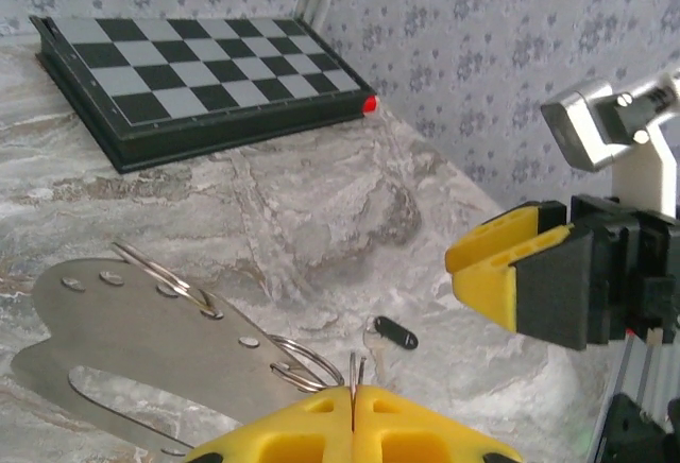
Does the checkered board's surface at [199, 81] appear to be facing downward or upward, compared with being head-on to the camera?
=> Up.
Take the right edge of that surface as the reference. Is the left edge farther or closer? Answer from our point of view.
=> Closer.
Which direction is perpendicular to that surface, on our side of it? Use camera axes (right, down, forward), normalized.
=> (0.39, -0.60, -0.70)
